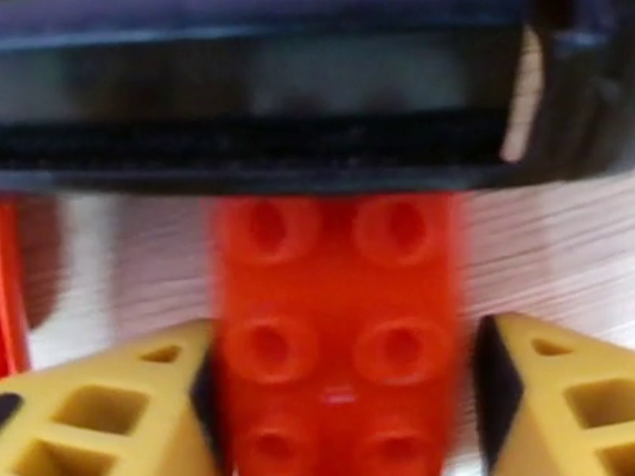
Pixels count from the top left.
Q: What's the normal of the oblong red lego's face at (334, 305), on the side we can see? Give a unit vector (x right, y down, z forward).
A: (-0.06, 0.19, -0.98)
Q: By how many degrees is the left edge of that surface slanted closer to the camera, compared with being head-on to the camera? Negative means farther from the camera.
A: -2
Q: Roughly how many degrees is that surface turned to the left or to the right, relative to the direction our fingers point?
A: Left by 1°.
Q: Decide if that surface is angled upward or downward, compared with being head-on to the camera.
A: Down.
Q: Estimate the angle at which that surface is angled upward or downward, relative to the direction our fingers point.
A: Up by 35°.
